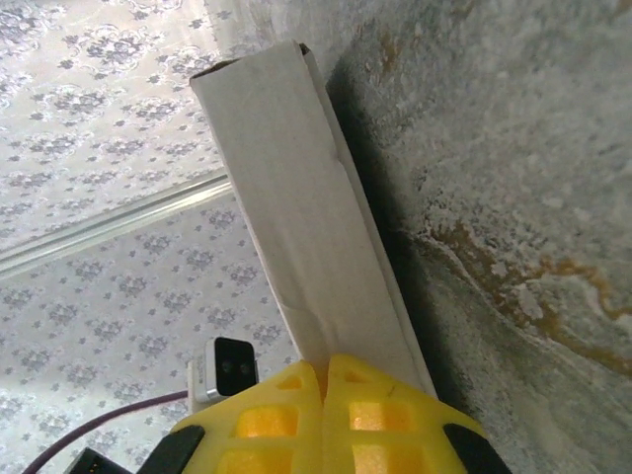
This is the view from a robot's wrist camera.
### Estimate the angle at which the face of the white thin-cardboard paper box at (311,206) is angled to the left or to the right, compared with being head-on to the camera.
3° right

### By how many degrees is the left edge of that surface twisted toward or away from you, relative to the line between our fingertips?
4° toward

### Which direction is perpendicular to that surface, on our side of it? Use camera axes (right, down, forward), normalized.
[0.06, 0.11, -0.99]

